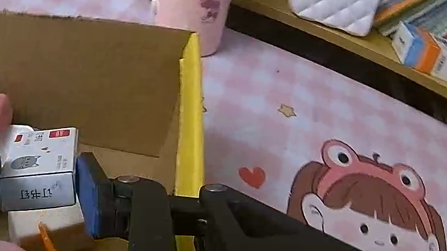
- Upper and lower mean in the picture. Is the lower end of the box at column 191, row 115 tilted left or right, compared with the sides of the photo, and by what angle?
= left by 1 deg
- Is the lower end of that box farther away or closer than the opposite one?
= closer
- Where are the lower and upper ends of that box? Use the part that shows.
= column 188, row 196 and column 189, row 33
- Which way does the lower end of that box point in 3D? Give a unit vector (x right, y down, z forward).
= [0.06, 0.68, -0.73]
